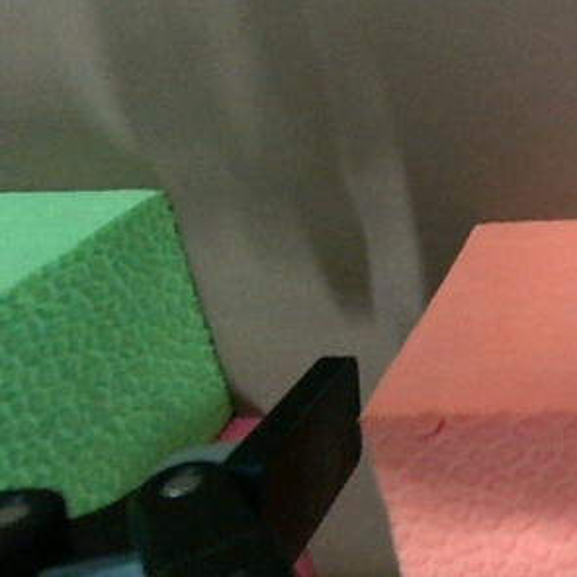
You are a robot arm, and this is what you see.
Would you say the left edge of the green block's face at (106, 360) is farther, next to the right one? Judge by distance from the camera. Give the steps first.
Normal (right, down, forward): [0.86, -0.01, -0.51]
Result: No.
